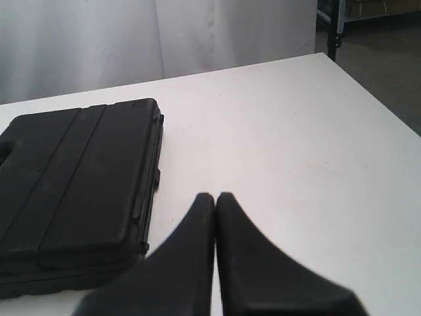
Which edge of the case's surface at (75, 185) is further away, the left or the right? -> The left edge
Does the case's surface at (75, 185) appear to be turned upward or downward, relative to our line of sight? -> Upward
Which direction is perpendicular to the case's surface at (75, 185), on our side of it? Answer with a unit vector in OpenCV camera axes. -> x=-0.11, y=-0.78, z=-0.61
